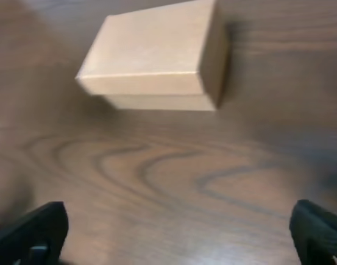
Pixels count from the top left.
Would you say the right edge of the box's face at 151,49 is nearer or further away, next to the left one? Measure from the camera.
nearer
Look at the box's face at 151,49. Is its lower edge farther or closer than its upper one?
closer
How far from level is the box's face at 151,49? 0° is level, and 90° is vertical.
3°
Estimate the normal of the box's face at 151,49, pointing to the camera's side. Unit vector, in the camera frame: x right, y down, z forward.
(-0.36, -0.43, -0.83)
